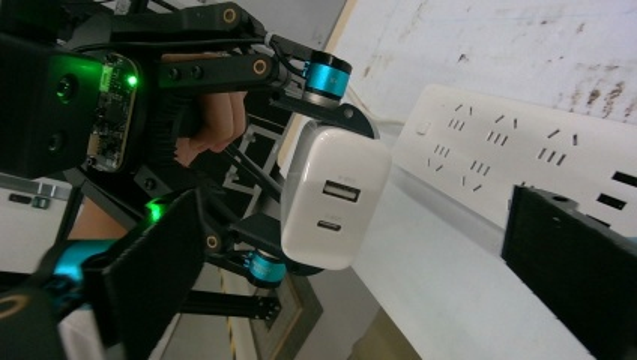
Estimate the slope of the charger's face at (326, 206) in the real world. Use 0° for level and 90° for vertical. 68°
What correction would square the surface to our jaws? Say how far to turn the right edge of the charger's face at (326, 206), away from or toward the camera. turn it toward the camera by 3°
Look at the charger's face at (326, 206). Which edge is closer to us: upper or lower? the upper edge
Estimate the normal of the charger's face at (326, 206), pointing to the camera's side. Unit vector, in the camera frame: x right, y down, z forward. x=0.05, y=0.24, z=-0.97
